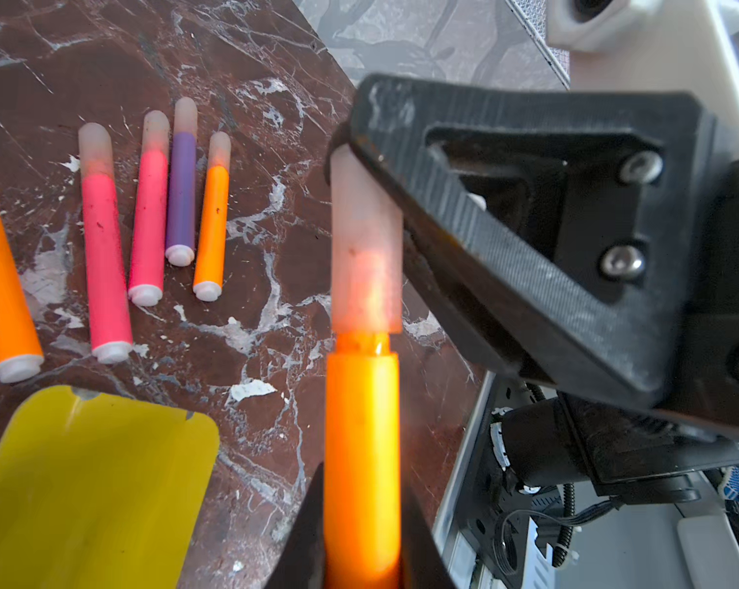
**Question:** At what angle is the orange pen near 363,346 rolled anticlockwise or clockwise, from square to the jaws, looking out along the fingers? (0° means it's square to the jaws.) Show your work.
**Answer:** Ends: upper 365,145; lower 361,588
Axis, lower to upper (right, down, forward): (0.01, -0.99, 0.16)
Fingers: (-0.03, -0.45, 0.89)
Result: 1° clockwise

